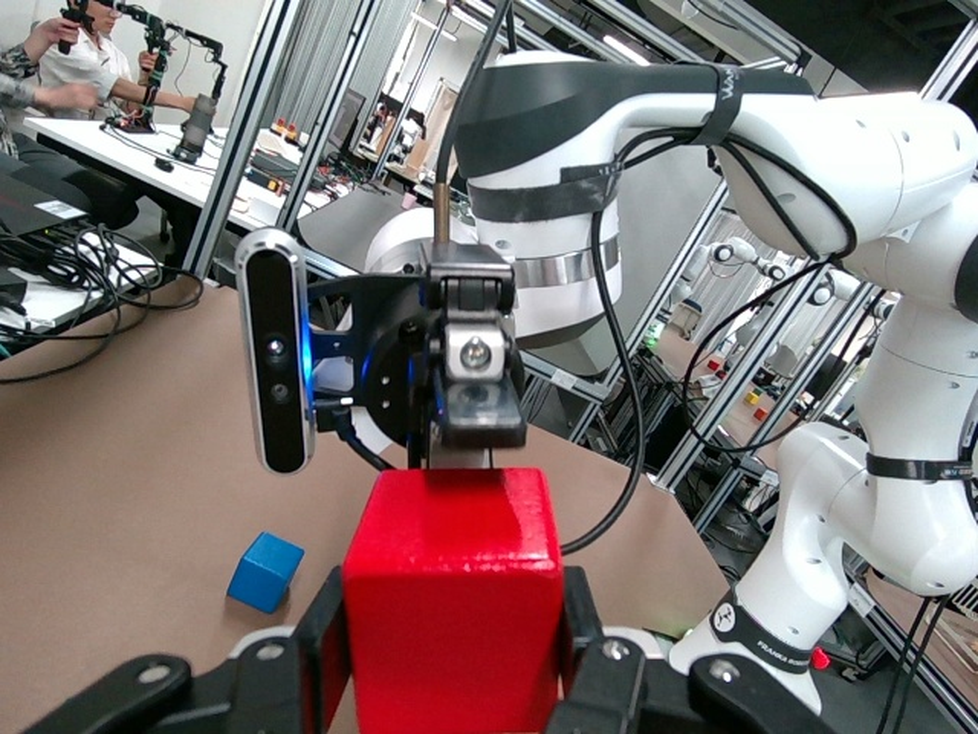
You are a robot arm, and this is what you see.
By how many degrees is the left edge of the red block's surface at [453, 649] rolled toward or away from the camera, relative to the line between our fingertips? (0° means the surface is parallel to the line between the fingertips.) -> Toward by 4°
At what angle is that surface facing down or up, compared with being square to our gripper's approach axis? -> Down by 7°
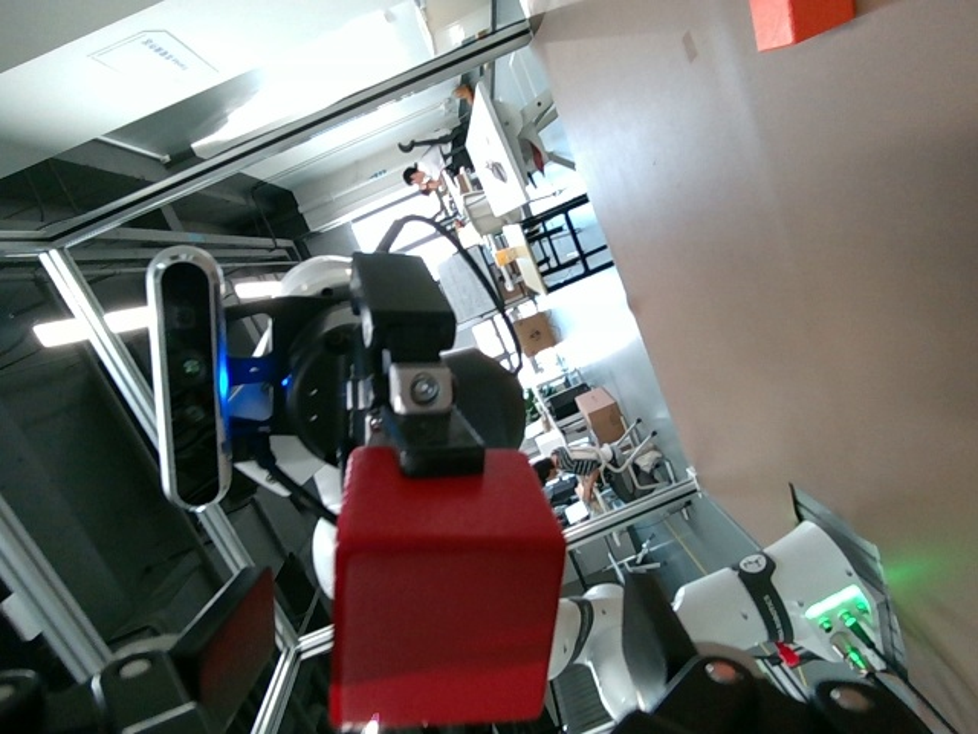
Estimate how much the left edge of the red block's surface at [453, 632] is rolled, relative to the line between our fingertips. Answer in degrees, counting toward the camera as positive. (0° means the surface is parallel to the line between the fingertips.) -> 9
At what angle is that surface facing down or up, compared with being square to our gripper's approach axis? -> Down by 12°
